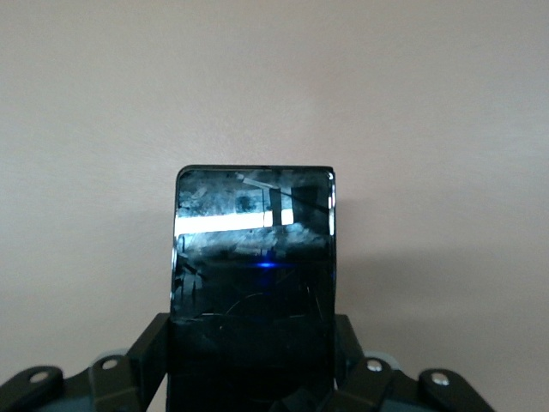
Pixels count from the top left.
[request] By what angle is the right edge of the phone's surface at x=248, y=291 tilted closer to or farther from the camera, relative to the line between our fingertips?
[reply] 0 degrees.
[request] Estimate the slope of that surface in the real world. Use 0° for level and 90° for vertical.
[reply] 5 degrees.
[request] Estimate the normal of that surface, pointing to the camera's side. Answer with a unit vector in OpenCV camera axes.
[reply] [0.00, -0.12, -0.99]
